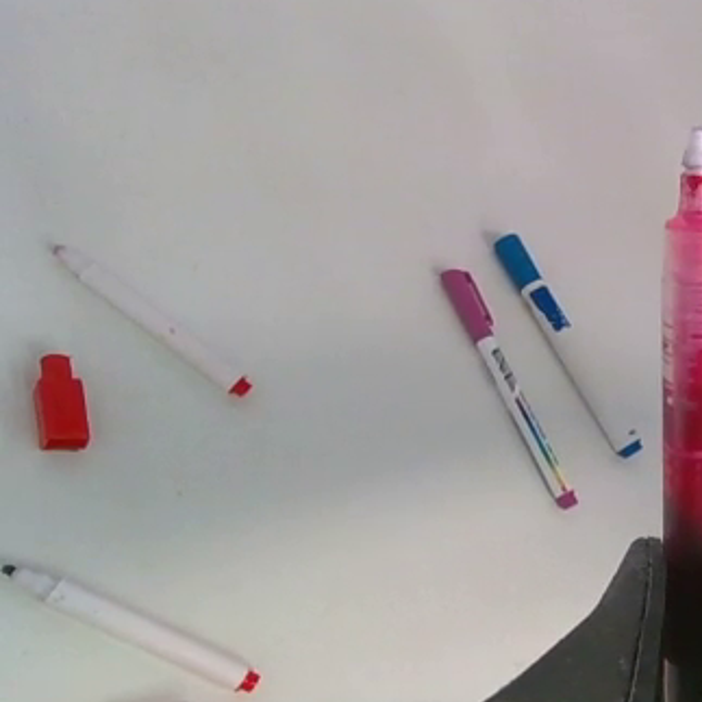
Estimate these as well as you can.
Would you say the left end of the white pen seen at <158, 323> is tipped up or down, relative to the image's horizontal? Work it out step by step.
Ends: left <55, 246>; right <248, 392>
Result: up
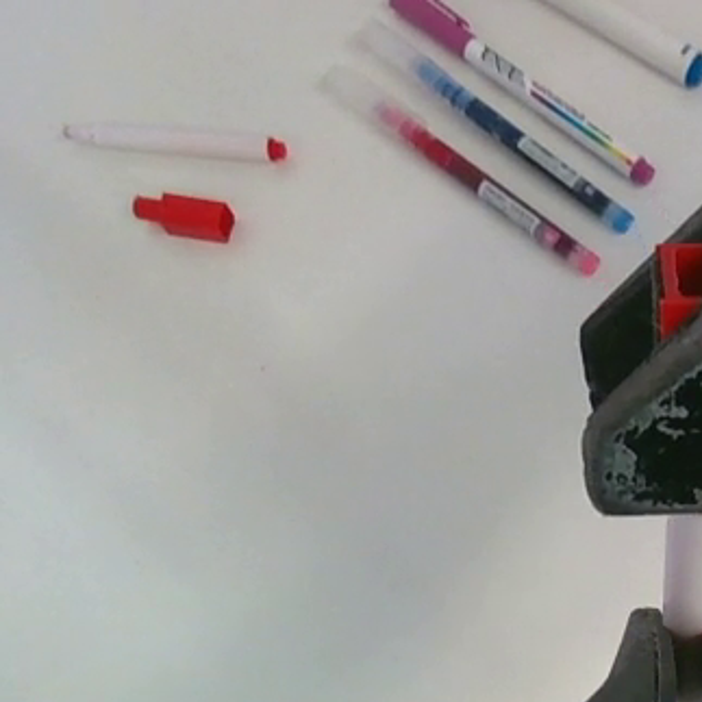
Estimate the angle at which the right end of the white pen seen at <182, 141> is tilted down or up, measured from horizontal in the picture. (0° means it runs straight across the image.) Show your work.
Ends: right <287, 149>; left <63, 131>
Result: down by 5 degrees
